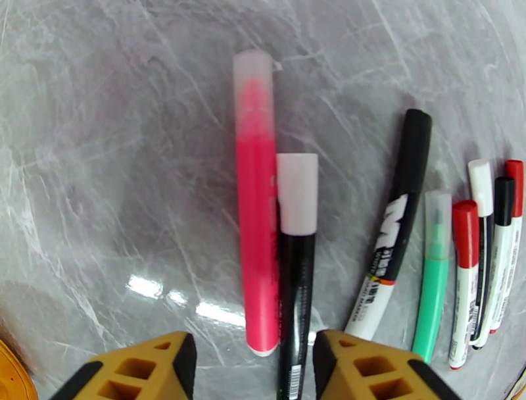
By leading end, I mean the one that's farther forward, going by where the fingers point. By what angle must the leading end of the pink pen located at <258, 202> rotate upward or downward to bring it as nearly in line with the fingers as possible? Turn it downward by 70°.
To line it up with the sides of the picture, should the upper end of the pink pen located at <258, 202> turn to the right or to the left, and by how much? Turn it to the right by 2°.
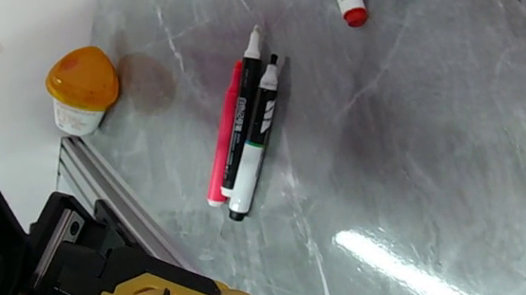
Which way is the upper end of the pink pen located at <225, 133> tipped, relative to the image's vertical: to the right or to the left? To the right.
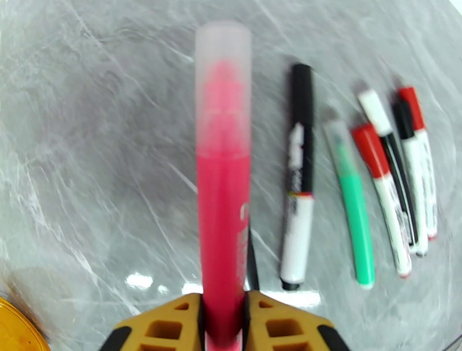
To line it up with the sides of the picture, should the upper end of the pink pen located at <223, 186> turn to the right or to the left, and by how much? 0°.
